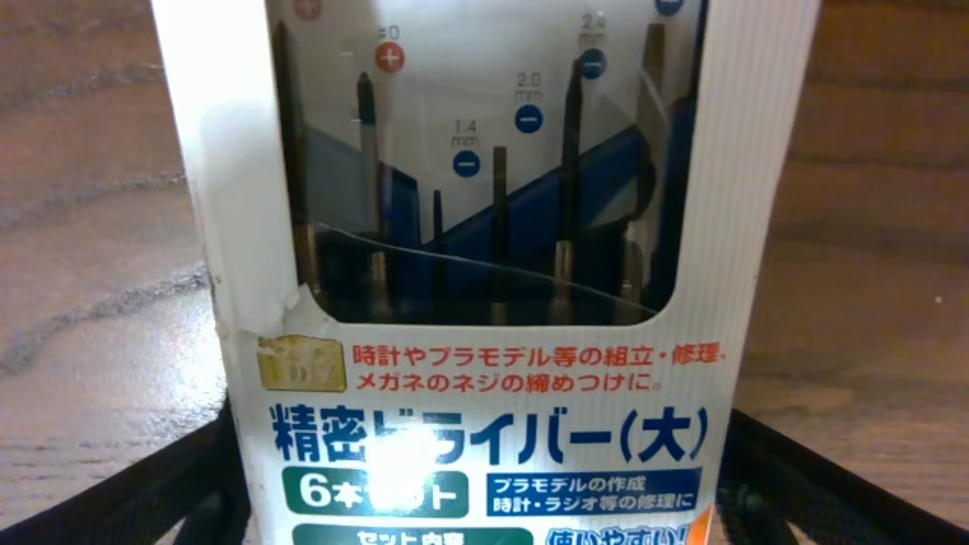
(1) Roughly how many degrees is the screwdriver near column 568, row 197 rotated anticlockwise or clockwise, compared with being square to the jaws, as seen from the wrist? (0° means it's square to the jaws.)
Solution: 3° clockwise
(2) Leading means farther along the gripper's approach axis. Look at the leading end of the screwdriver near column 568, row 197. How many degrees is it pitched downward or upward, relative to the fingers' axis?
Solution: 69° upward
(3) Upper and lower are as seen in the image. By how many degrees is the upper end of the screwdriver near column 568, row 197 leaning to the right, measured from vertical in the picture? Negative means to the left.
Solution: 3
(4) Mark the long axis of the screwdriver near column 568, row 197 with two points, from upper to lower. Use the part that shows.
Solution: column 576, row 59 and column 560, row 325
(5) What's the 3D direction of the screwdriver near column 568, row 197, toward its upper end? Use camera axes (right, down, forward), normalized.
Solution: x=0.05, y=-1.00, z=-0.07
